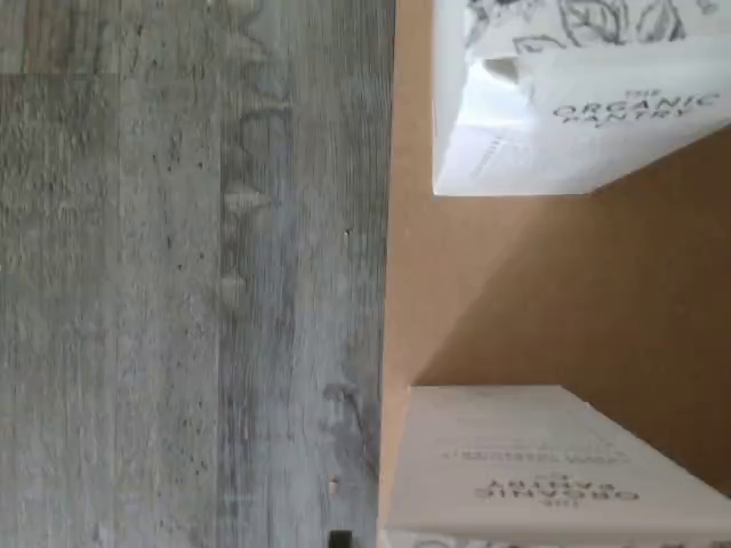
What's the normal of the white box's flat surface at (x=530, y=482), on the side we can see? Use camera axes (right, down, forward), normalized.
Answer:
x=-0.02, y=-1.00, z=0.03
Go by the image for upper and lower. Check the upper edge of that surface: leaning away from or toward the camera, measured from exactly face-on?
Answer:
Away.
